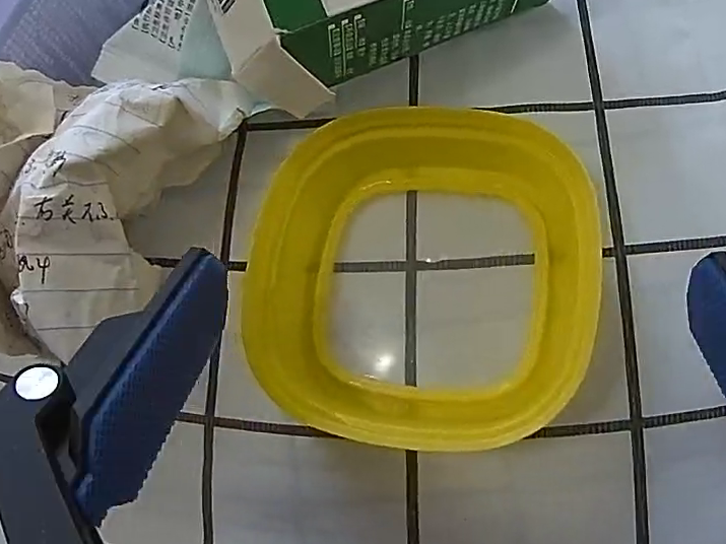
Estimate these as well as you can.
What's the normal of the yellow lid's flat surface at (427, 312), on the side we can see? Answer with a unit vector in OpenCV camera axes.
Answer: (-0.24, -0.27, -0.93)
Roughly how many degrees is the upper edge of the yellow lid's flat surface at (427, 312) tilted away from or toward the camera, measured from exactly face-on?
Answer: 12° away
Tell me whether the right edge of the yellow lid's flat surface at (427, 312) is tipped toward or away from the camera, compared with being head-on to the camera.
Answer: Toward
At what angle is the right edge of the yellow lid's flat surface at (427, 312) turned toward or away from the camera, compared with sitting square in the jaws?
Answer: 6° toward
